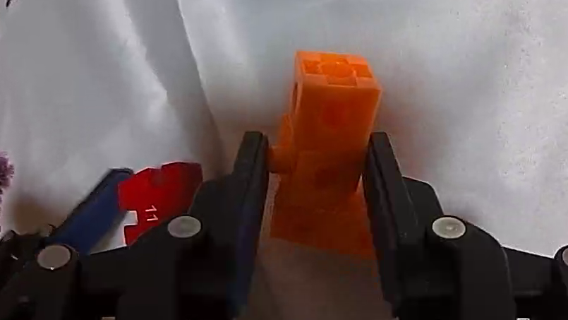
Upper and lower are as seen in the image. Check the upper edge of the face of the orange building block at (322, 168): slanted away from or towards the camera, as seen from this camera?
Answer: Towards the camera
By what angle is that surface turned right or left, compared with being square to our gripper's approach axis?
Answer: 1° left
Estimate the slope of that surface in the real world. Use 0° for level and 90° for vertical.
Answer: 35°
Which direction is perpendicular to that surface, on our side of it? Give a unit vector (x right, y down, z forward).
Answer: x=-0.08, y=0.52, z=-0.85
